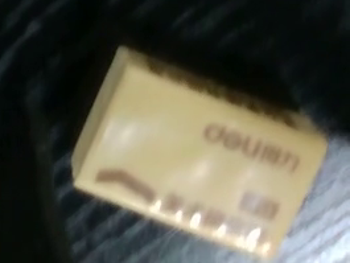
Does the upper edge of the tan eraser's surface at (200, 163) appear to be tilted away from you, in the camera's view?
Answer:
No
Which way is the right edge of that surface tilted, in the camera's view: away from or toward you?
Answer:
Away from me
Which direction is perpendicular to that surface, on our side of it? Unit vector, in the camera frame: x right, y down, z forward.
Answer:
[0.17, 0.32, -0.93]
